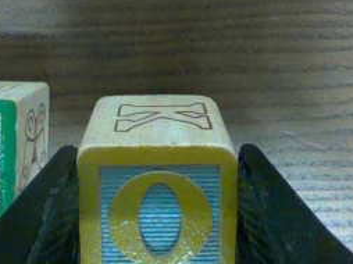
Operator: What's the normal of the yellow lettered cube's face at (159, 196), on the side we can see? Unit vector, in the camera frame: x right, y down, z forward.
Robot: (0.00, 0.24, -0.97)
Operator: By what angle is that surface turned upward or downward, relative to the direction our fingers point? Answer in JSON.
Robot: {"direction": "up", "degrees": 27}
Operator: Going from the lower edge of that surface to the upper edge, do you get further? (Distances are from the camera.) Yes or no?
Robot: No
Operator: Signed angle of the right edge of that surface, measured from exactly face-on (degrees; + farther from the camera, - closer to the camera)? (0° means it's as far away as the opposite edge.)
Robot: -2
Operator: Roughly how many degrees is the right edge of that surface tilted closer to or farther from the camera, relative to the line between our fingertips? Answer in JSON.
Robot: {"direction": "closer", "degrees": 3}
